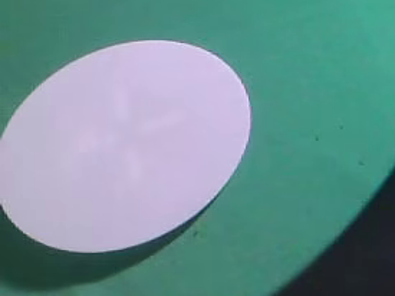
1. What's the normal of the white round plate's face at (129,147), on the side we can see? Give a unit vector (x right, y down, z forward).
[-0.23, -0.50, -0.83]
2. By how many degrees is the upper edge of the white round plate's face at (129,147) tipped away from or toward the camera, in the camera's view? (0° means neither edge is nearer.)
32 deg away from the camera.
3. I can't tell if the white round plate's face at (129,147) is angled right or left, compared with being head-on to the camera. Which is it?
Left.
